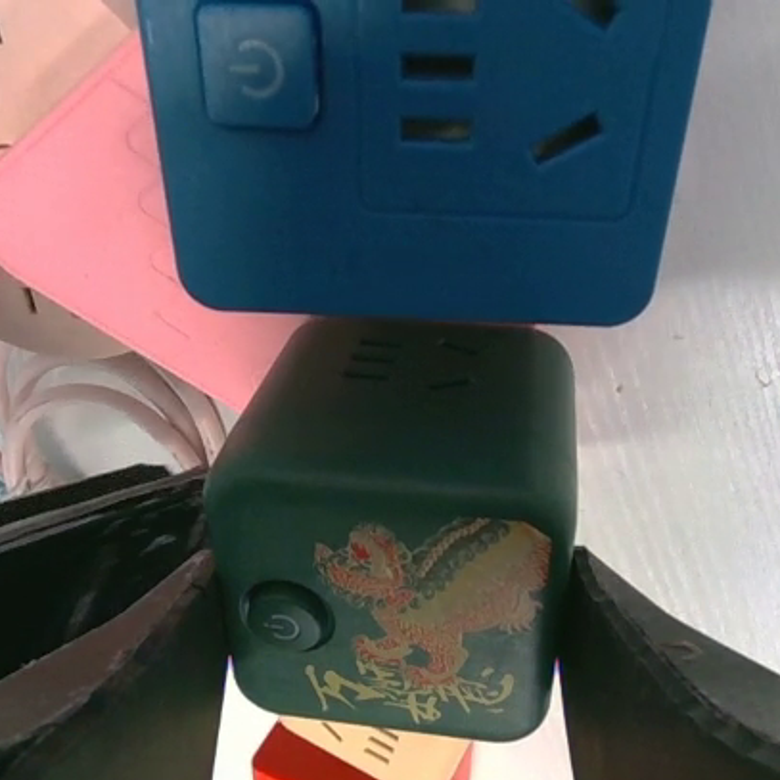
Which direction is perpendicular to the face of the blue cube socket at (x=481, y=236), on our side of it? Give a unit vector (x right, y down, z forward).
(-0.20, 0.35, -0.92)

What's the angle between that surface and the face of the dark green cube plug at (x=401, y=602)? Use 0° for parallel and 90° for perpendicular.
6°.

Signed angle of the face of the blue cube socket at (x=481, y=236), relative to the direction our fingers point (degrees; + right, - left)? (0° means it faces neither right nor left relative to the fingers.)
-12

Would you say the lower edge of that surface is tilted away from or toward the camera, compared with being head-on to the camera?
Away.

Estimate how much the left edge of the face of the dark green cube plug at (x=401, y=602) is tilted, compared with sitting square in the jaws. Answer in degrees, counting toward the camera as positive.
-7

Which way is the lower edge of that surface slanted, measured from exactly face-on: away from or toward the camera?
Away.

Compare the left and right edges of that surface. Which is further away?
Left.

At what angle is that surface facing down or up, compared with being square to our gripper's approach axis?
Up by 20°.

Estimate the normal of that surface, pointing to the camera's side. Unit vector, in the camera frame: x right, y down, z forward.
(-0.14, 0.43, -0.89)

